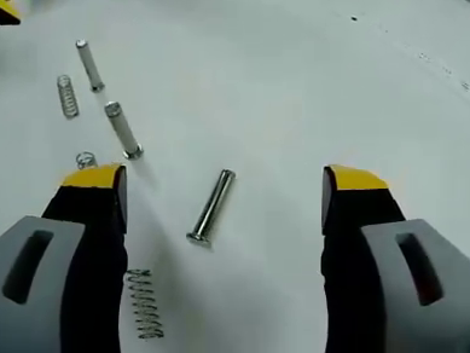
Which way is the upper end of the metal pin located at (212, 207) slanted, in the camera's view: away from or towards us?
away
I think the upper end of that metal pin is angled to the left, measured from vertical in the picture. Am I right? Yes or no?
no
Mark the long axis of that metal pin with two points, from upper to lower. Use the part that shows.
(229, 170) and (195, 243)
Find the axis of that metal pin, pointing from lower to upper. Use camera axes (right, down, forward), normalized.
[0.33, -0.86, 0.38]
